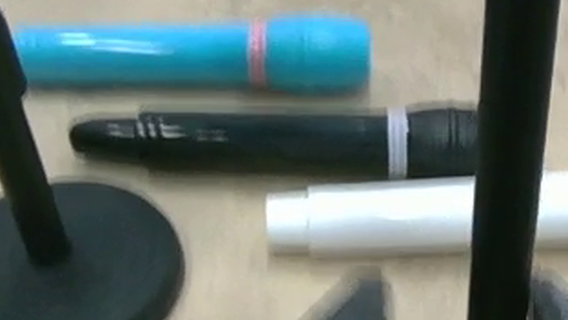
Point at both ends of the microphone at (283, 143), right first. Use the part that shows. (476, 145) and (69, 141)
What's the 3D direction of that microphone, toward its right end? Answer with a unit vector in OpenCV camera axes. [0.98, 0.01, -0.20]
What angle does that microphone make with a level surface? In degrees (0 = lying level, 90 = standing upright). 6 degrees
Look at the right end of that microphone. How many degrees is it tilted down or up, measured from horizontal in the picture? down by 1 degree
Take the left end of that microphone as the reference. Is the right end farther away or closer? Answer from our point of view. closer
